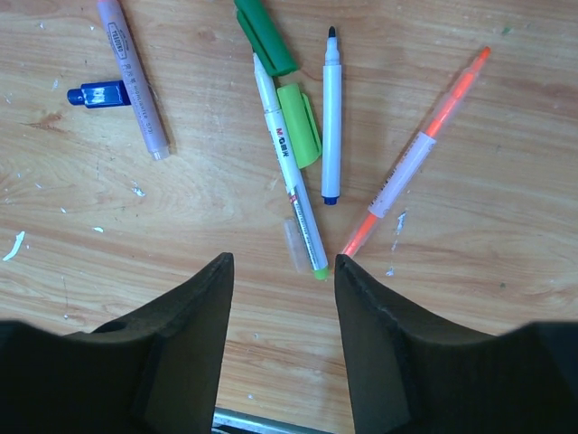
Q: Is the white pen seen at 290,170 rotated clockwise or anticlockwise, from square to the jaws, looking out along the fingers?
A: Anticlockwise.
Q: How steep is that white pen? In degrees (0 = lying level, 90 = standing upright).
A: 0 degrees.
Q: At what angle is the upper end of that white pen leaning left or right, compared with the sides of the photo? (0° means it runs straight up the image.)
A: Left by 17 degrees.
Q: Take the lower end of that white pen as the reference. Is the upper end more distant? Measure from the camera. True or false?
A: False.
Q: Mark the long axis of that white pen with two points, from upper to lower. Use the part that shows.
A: 255,53 and 324,279
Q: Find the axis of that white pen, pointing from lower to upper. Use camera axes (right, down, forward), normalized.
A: x=-0.29, y=-0.90, z=-0.32
